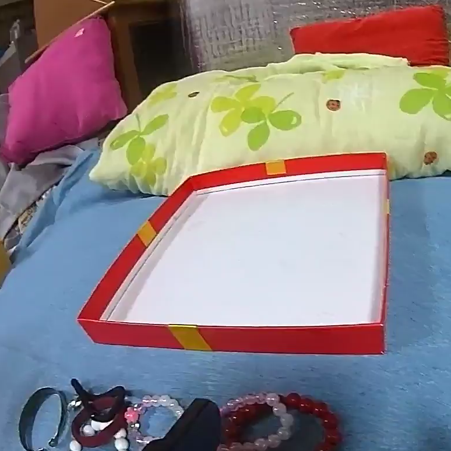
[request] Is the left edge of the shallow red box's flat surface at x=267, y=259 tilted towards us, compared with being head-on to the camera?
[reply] no
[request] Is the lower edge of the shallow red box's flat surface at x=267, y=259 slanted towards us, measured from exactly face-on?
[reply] yes
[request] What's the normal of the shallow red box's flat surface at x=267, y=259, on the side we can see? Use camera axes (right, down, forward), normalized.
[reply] x=-0.31, y=-0.82, z=-0.47
